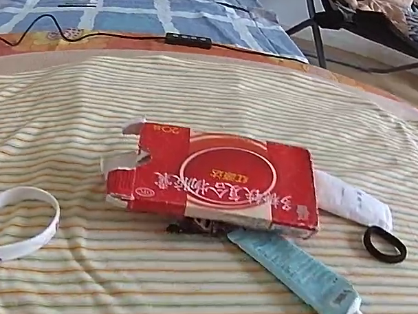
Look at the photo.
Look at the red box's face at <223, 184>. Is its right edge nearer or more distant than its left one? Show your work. Normal (right, down, forward): x=0.27, y=-0.62, z=-0.74
Result: More distant
